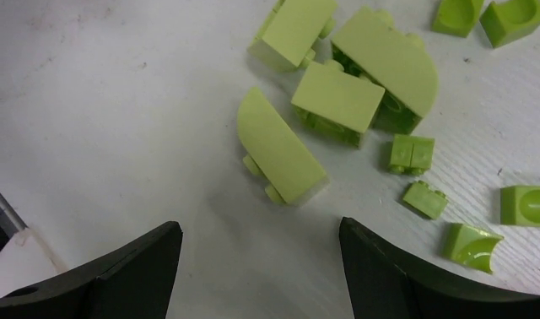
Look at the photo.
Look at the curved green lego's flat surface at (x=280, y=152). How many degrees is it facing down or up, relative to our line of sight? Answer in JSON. {"direction": "up", "degrees": 11}
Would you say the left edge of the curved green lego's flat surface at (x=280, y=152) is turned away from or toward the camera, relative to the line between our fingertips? Away.
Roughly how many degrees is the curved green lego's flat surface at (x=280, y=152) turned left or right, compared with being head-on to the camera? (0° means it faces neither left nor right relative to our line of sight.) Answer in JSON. {"direction": "left", "degrees": 12}
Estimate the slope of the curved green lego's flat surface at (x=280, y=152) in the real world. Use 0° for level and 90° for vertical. 1°.
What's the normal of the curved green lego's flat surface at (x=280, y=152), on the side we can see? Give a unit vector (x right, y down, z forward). [-0.24, -0.16, -0.96]
